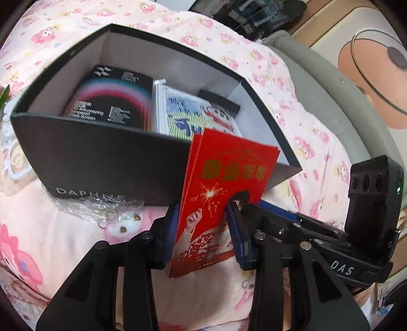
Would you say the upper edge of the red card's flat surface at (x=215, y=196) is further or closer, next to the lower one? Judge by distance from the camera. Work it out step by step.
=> Normal (right, down, forward): x=0.52, y=0.32, z=-0.79
Result: closer
